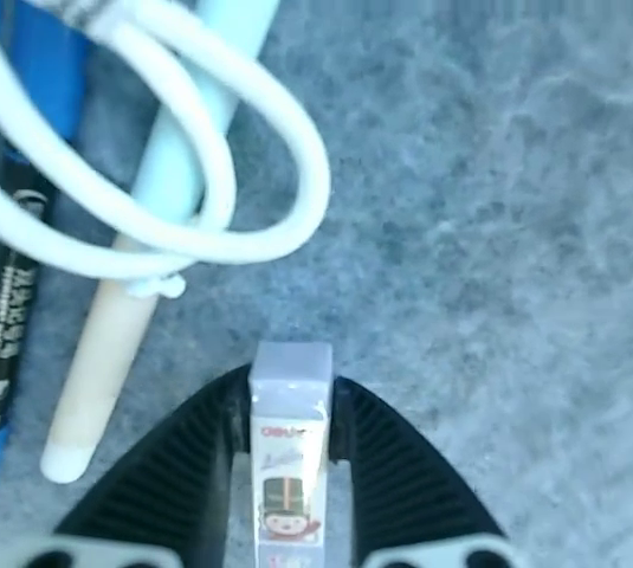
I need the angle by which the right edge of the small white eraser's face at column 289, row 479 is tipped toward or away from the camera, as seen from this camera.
toward by 5 degrees
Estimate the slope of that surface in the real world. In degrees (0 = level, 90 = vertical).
3 degrees
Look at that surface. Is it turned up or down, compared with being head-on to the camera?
down
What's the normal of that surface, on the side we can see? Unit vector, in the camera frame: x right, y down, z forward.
x=-0.02, y=0.42, z=-0.91
